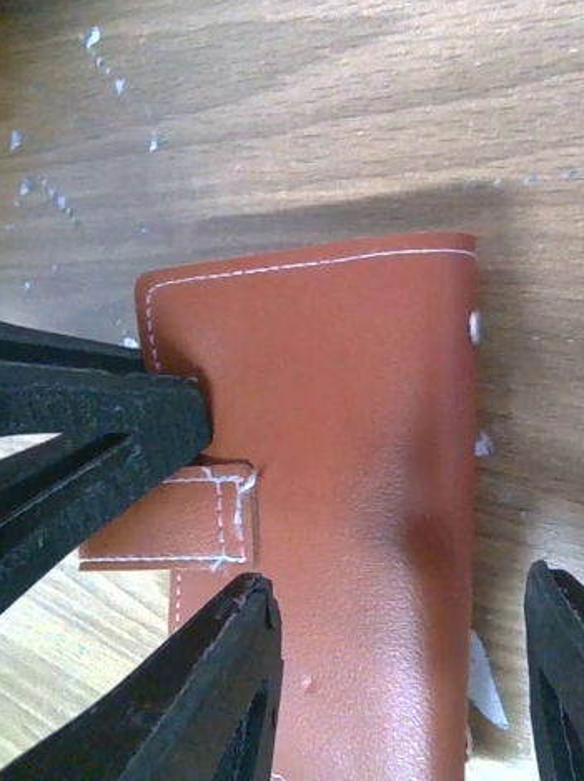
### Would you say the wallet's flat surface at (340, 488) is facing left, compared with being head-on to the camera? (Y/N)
Y

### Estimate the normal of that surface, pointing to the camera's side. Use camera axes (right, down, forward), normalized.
[-0.61, 0.05, -0.79]

